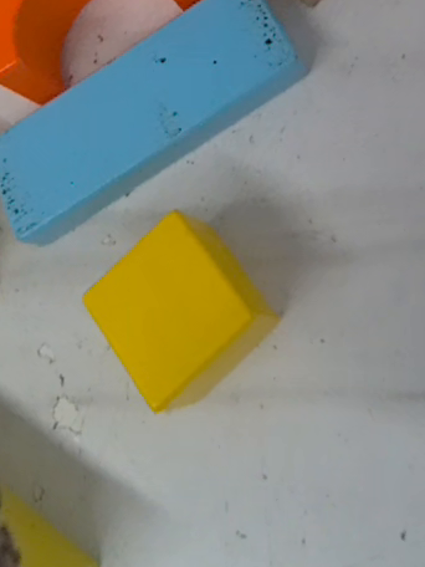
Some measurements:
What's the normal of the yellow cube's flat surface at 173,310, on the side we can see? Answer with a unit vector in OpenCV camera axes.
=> x=-0.26, y=-0.01, z=-0.97
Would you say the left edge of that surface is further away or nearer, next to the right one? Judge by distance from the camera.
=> further away
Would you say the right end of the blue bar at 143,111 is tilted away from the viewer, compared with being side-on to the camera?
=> no
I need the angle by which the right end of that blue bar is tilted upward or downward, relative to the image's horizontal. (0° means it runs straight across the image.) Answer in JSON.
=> {"direction": "up", "degrees": 35}
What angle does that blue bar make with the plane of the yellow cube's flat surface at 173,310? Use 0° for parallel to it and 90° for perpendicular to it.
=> 0 deg
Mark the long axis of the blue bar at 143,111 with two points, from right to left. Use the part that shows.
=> 278,18 and 1,208
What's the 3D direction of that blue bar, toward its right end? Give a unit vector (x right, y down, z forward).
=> x=0.84, y=-0.50, z=-0.22
